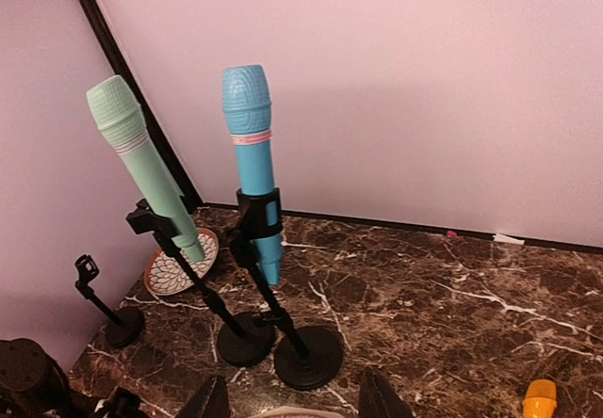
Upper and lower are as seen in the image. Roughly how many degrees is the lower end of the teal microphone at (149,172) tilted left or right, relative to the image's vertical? 31° right
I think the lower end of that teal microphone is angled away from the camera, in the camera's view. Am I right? yep
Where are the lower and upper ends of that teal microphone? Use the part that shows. (203,258) and (100,83)
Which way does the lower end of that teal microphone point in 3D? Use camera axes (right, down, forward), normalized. (0.22, 0.73, 0.65)
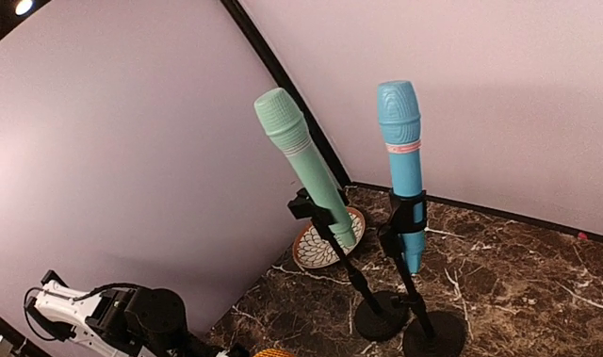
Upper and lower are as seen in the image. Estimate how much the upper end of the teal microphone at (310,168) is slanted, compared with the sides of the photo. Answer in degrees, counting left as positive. 31
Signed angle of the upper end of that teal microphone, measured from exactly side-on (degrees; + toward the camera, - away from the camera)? 31
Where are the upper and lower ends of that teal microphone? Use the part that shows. (264,94) and (354,244)
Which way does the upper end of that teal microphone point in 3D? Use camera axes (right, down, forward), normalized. (-0.47, -0.74, -0.49)
